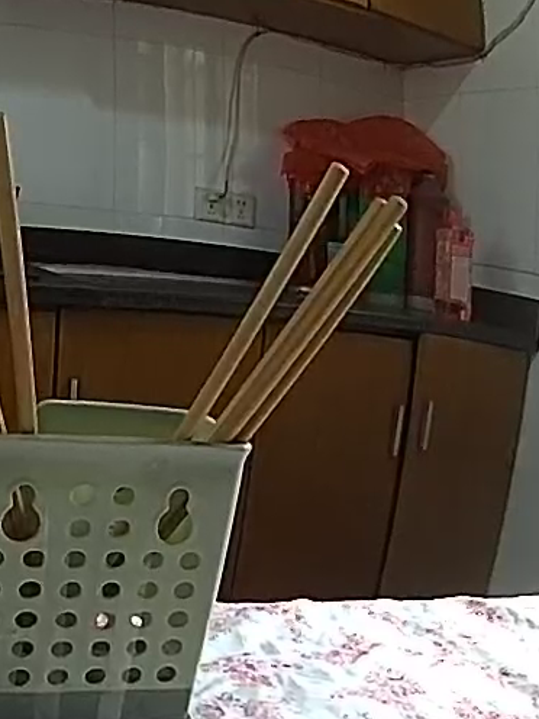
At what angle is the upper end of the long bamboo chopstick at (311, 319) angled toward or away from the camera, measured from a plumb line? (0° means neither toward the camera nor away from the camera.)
Toward by 7°.
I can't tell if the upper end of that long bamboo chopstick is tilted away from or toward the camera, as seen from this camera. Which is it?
Toward.
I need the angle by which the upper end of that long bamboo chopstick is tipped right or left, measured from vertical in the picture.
Right by 35°.
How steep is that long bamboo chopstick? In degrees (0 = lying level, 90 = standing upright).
60°.
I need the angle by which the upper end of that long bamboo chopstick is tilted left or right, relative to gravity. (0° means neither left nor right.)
Right by 29°.
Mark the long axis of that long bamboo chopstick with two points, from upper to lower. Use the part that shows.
(394, 195) and (223, 442)
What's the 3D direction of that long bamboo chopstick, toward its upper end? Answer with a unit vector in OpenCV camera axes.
x=0.59, y=-0.79, z=-0.20
